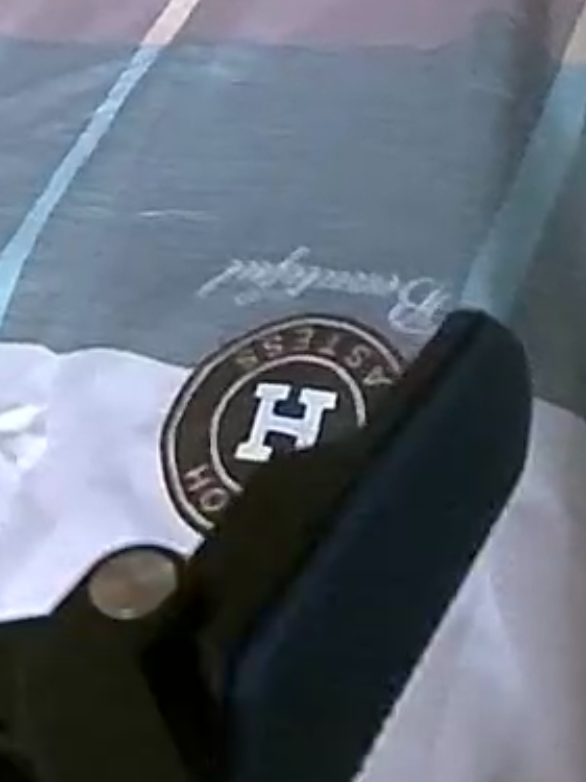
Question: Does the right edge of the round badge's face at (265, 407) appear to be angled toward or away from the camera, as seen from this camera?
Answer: Toward.

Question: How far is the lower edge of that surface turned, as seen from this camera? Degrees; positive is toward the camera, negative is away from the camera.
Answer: 37

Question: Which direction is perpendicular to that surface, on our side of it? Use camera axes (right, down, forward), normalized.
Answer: (-0.33, -0.57, -0.75)

